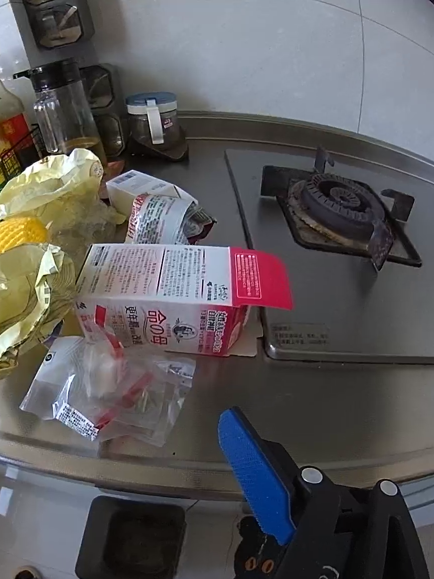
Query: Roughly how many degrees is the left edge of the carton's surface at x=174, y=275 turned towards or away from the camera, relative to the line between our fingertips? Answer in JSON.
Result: {"direction": "away", "degrees": 12}
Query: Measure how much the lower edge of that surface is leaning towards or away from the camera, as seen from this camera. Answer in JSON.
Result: {"direction": "towards", "degrees": 45}
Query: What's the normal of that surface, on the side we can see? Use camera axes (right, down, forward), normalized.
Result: [0.08, -0.68, -0.73]
